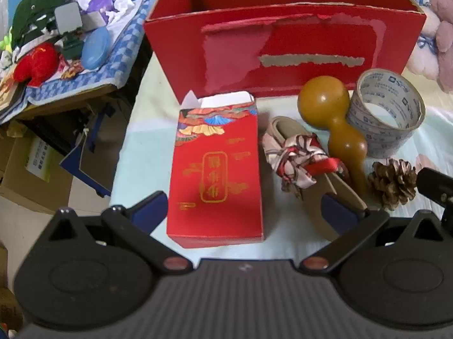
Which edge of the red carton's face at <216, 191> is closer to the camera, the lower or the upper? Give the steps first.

Normal (right, down, forward): (-0.17, -0.46, -0.87)
Result: lower

